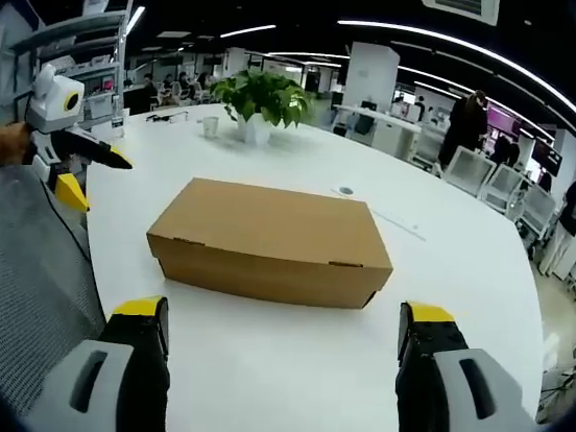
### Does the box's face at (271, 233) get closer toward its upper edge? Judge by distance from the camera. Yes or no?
no

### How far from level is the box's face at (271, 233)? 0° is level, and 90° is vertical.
0°

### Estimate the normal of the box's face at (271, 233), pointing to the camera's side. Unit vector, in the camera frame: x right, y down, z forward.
(0.13, -0.81, -0.57)

